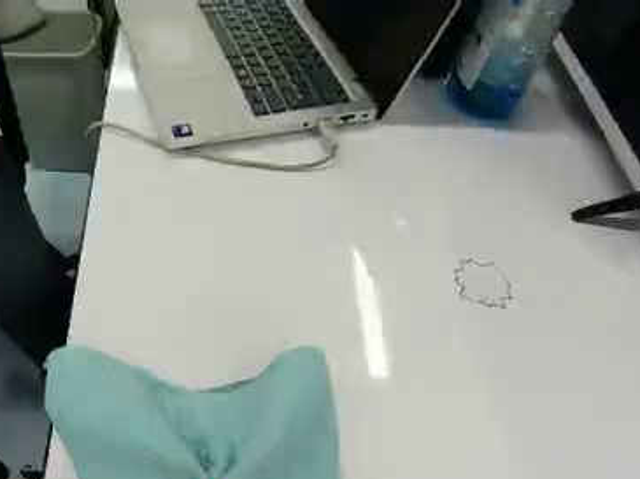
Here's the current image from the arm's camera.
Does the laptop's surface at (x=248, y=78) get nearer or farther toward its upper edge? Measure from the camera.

farther

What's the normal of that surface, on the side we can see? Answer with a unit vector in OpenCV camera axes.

[0.21, -0.72, -0.66]

